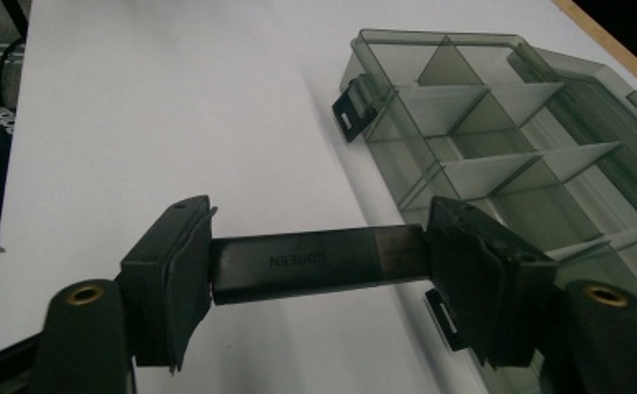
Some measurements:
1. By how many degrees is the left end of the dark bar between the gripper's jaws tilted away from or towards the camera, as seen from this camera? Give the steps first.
Ends: left (211, 276); right (426, 249)
Axis, right to left (right, down, forward): [-0.97, 0.10, -0.21]
Result: 12 deg towards
